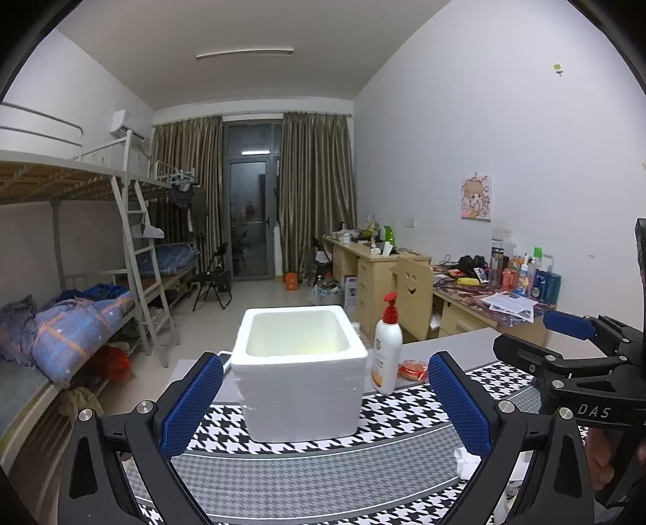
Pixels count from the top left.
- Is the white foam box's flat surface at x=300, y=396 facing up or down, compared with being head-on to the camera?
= down
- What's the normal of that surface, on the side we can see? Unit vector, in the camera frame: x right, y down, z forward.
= [0.15, 0.20, -0.97]
